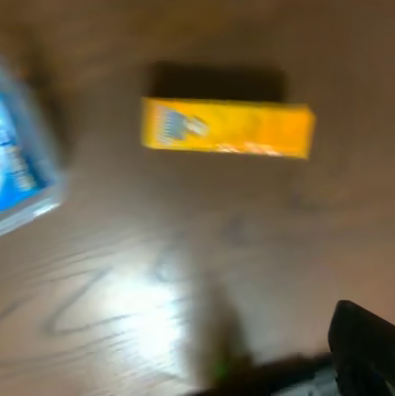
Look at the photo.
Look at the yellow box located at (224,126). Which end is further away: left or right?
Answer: Right.
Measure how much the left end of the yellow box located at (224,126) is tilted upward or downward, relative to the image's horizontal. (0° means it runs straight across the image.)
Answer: Up by 3 deg.
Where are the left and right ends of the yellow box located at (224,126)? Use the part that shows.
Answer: (142,121) and (312,132)
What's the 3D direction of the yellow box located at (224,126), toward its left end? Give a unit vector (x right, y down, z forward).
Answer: (-0.99, -0.05, -0.15)
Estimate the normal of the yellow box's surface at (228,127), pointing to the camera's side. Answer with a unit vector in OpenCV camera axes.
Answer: (0.13, 0.21, -0.97)
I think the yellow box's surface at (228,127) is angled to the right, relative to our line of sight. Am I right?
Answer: Yes.
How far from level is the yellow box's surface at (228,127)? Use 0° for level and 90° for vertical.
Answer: 0 deg.
